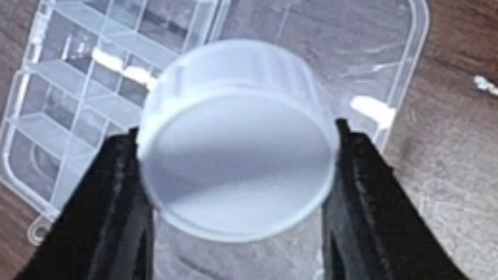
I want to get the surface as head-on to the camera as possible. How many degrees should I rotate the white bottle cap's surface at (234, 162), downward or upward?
turn it 35° up
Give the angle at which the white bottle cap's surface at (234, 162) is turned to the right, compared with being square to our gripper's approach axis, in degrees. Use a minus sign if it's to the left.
2
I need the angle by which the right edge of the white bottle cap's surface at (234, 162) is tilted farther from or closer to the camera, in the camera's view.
2° farther
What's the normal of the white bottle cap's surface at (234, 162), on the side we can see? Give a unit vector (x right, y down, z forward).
(0.05, 0.55, -0.83)
